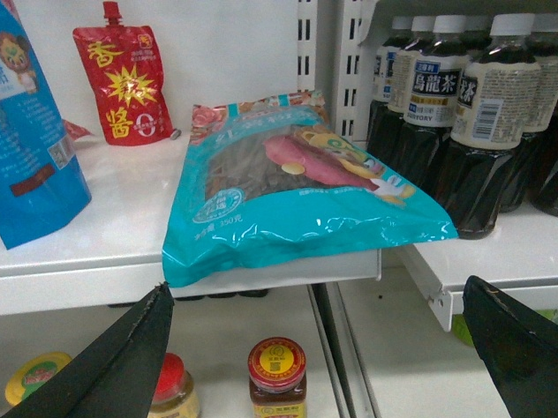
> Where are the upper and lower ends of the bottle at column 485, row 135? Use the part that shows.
column 516, row 14 and column 459, row 237
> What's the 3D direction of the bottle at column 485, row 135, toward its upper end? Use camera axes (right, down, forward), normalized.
x=-0.01, y=-0.90, z=-0.43
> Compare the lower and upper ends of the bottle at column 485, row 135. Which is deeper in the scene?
the lower end
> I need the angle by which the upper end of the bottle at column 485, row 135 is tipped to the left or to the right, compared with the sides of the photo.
14 deg to the right
